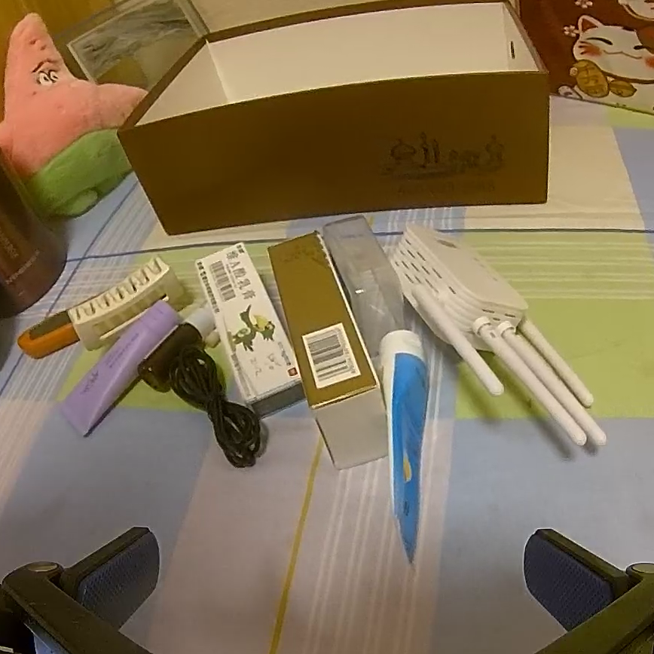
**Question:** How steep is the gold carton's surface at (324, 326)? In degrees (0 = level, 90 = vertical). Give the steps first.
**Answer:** Normal (right, down, forward): (-0.24, -0.69, -0.68)
Up: (-0.22, -0.68, -0.70)
Result: 2°.

